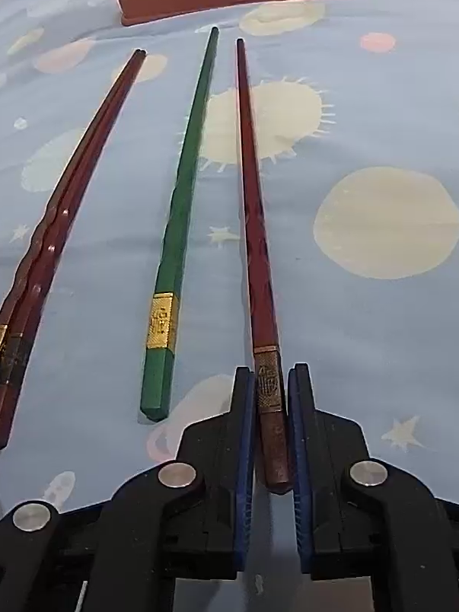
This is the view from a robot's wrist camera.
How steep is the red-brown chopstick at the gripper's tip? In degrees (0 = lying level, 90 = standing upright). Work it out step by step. Ends: upper <240, 39>; lower <278, 493>
Axis, lower to upper (right, down, forward): x=-0.03, y=-0.82, z=0.57
Up: x=-0.23, y=-0.53, z=-0.82
Result: 1°
